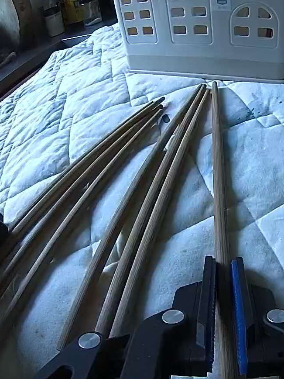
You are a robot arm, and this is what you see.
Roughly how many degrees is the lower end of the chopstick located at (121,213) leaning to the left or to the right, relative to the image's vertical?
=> to the left by 28°
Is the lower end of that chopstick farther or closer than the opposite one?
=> closer
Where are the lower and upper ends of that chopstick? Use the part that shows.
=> (59,349) and (200,84)
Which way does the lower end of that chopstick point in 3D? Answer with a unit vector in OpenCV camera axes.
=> x=-0.41, y=0.74, z=-0.54
